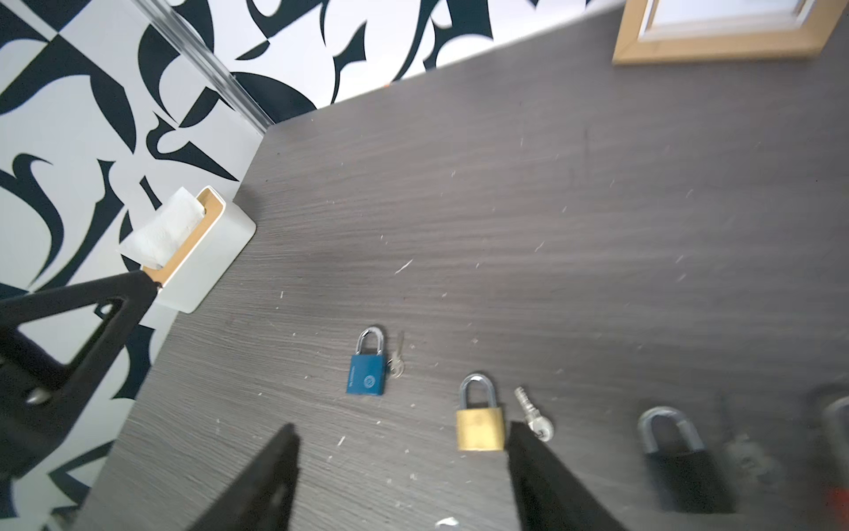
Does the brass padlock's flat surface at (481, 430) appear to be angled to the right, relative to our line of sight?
No.

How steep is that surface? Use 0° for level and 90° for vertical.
1 degree.

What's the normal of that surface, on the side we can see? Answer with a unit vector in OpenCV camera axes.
(-0.40, -0.47, -0.79)

